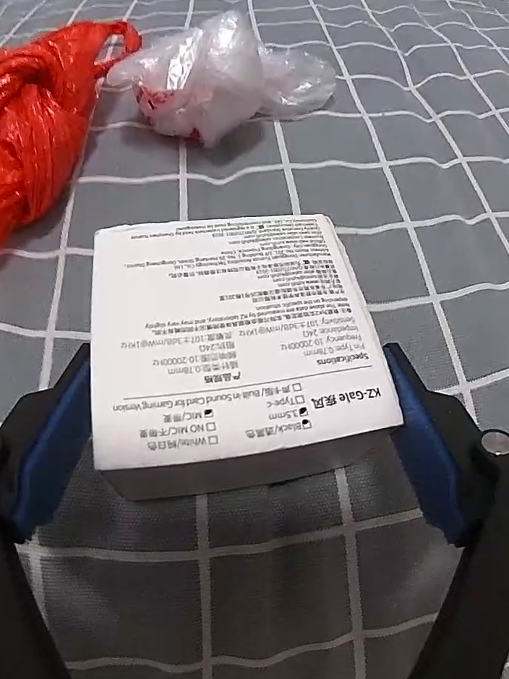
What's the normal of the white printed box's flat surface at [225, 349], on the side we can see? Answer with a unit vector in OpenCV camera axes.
(0.11, -0.49, -0.86)
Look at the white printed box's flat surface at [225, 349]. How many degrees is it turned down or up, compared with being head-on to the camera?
28° up
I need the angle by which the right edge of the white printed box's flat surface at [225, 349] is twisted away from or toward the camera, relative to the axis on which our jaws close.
5° away
